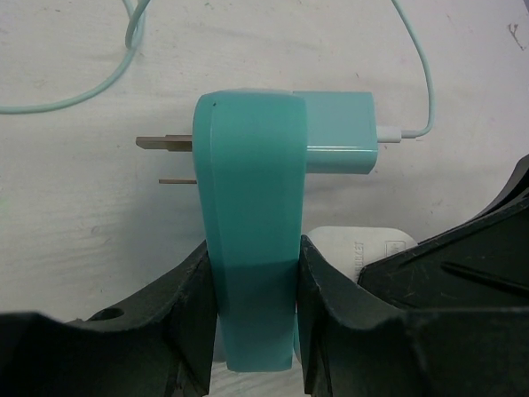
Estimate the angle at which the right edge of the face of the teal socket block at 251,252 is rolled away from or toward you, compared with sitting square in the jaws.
away by 2°
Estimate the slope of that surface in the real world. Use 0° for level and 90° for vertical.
52°
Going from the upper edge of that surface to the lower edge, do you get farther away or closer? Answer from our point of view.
farther away
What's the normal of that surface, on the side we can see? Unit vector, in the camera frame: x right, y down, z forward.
(0.02, 0.50, -0.86)
